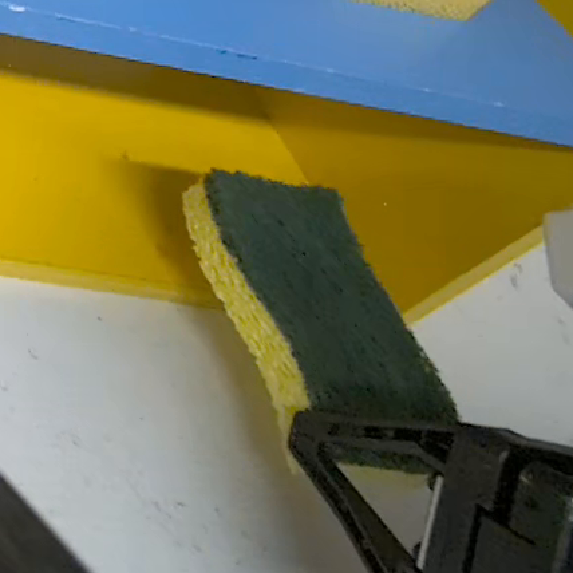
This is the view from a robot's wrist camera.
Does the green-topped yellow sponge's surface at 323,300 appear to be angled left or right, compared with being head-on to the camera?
right

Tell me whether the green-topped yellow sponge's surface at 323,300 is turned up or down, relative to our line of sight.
up

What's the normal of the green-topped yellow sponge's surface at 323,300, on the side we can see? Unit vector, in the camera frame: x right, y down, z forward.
(0.63, -0.47, -0.62)

